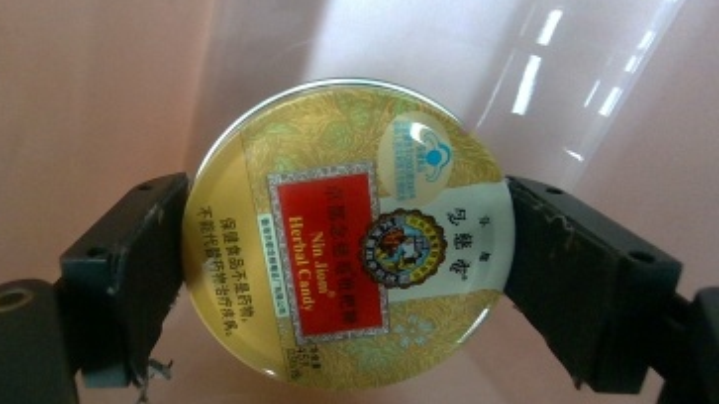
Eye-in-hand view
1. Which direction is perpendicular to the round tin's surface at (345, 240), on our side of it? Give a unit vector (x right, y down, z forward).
(0.14, 0.28, -0.95)
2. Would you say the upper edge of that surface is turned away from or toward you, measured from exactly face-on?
toward
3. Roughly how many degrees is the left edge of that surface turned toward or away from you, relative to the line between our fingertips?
0°
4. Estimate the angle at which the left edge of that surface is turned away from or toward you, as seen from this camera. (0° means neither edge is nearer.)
toward by 7°
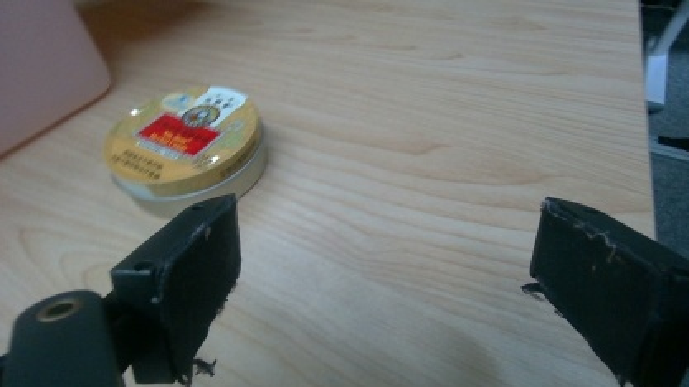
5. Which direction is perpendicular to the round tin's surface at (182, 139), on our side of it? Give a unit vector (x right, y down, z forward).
(-0.06, -0.66, -0.75)
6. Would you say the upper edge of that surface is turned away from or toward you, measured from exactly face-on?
away
